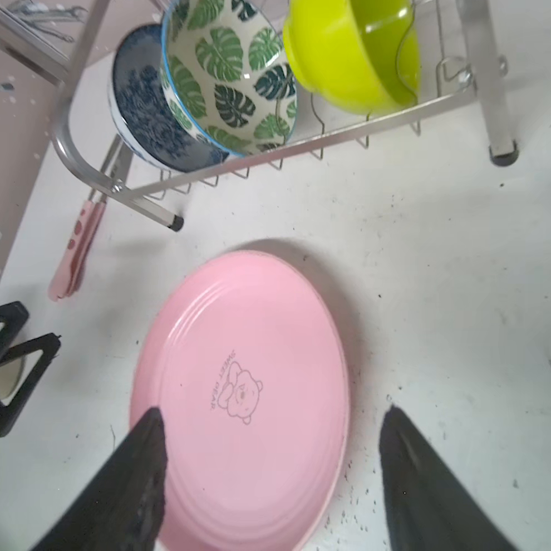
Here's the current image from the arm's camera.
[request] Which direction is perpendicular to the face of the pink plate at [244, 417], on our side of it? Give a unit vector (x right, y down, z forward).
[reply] (-0.55, -0.25, -0.80)
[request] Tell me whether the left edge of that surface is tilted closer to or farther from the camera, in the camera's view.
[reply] farther from the camera
